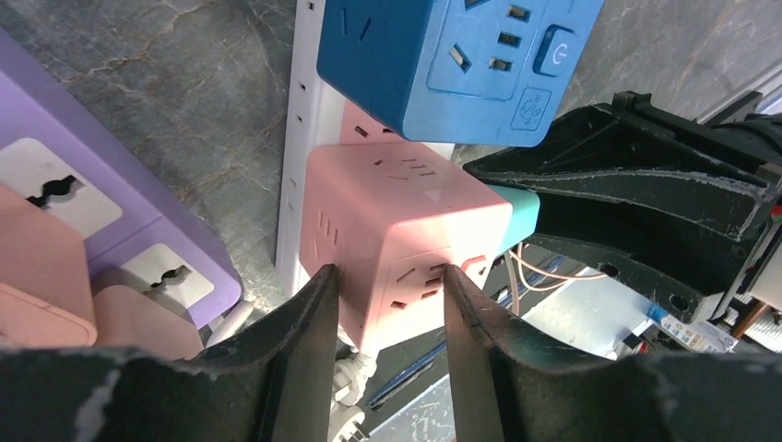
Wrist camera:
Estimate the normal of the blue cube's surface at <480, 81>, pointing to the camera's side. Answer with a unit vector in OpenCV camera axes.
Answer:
x=0.51, y=0.52, z=-0.69
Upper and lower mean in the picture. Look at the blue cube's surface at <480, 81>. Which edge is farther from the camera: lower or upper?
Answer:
Lower.
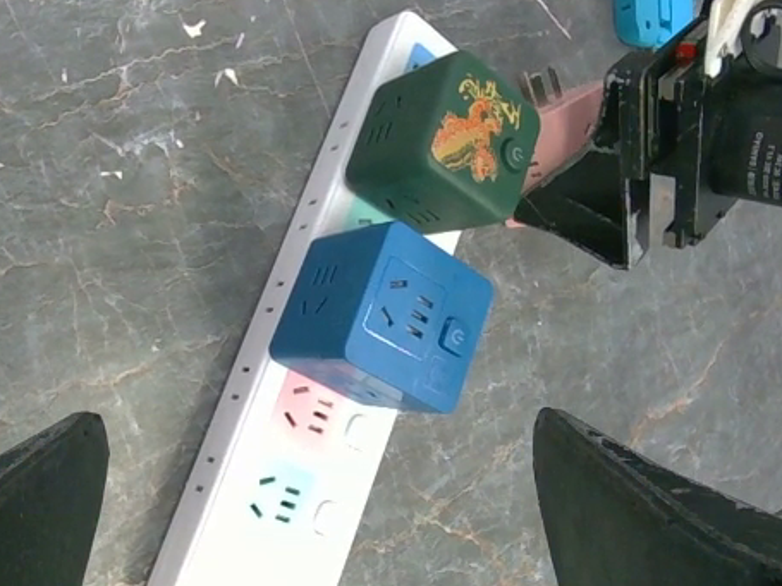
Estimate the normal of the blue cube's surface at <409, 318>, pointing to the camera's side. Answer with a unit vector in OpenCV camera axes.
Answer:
x=0.59, y=-0.05, z=-0.81
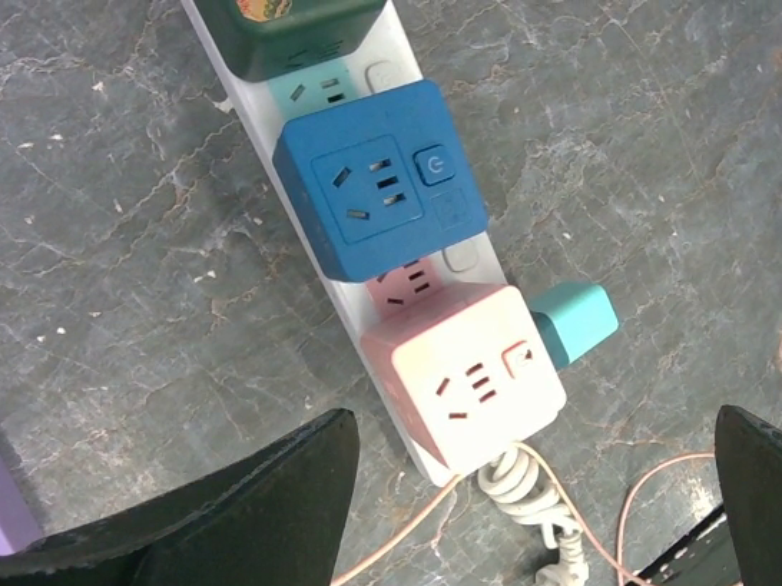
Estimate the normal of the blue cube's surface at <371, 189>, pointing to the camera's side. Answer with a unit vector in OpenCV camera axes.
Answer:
x=0.23, y=0.03, z=-0.97
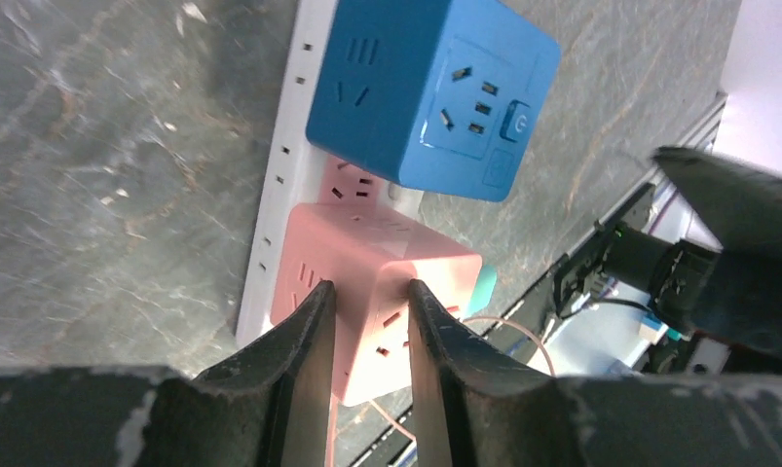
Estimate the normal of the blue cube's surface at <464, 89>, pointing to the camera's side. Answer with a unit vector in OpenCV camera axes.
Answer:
x=0.59, y=0.39, z=-0.71
